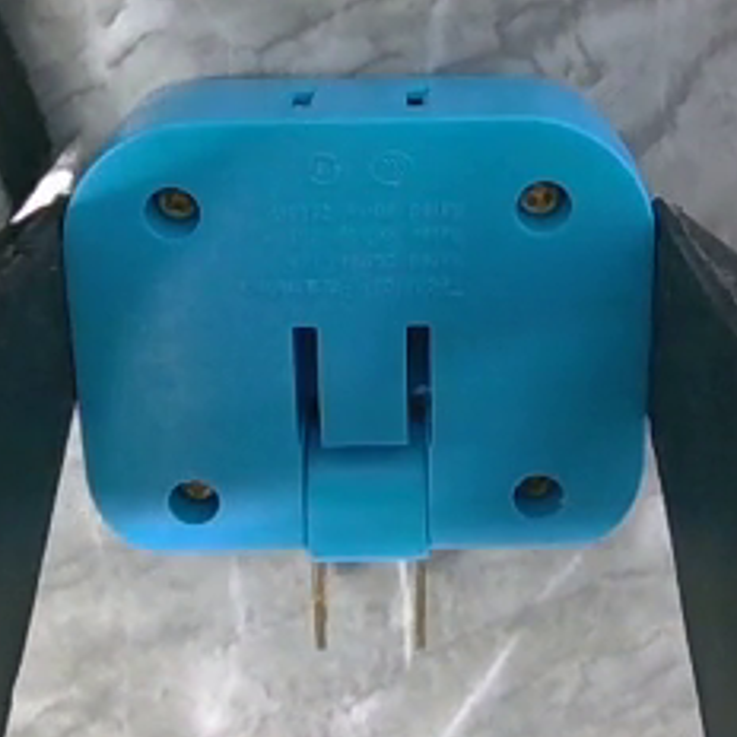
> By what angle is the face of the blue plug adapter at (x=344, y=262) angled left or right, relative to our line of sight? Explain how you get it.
Normal (right, down, forward): [0.01, 0.50, -0.87]
Result: 1° left.
